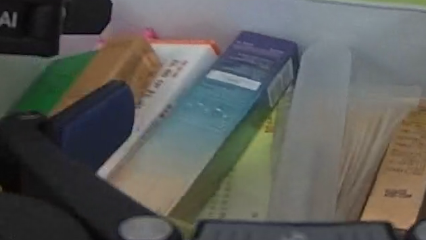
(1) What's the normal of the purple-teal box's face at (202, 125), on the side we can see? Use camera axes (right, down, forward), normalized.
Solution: x=-0.21, y=-0.67, z=-0.71
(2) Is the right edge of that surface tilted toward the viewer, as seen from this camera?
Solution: yes
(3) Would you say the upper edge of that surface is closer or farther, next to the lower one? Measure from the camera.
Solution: farther
